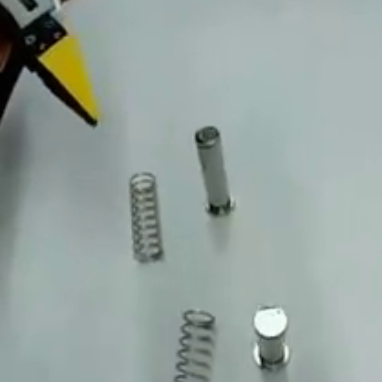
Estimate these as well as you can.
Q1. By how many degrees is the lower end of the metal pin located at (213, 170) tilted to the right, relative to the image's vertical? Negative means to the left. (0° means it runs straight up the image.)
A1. 11

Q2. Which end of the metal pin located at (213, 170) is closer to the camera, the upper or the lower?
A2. Upper

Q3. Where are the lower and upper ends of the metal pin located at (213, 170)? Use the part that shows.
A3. (222, 215) and (205, 127)

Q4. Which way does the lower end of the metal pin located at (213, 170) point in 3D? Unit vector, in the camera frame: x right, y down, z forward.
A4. x=0.18, y=0.58, z=0.80

